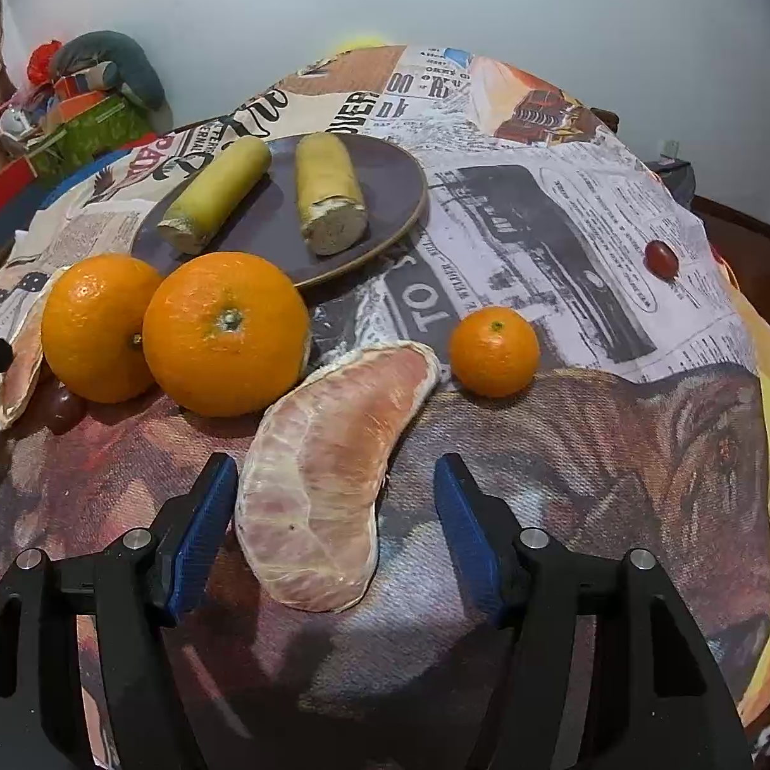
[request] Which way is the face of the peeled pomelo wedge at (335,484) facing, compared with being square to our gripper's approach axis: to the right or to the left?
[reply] to the right
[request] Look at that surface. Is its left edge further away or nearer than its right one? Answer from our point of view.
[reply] nearer
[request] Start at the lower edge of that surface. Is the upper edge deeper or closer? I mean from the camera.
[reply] deeper
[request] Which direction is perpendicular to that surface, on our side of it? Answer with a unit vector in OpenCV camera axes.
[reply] x=0.35, y=-0.42, z=-0.84
